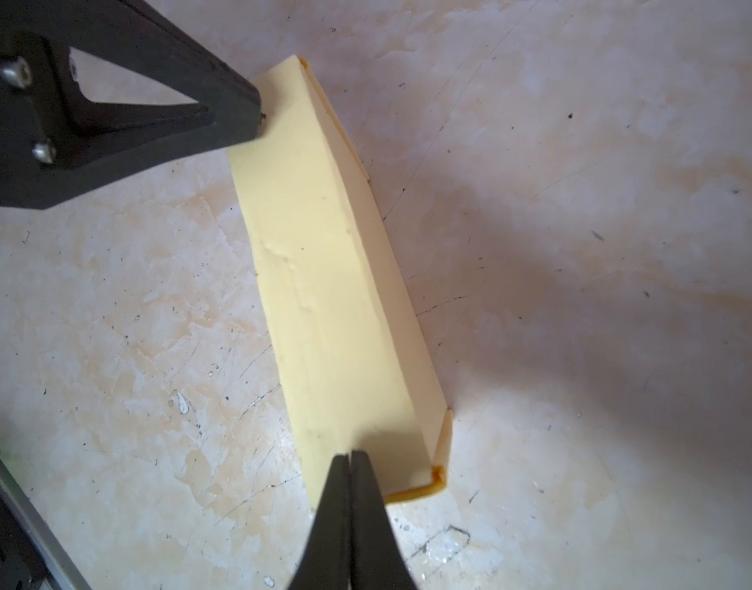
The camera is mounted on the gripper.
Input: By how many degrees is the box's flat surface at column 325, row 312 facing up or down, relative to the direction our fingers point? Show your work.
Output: Normal (right, down, forward): [-0.23, -0.13, -0.96]
Fingers: [-0.09, -0.47, 0.88]
Result: 36° up
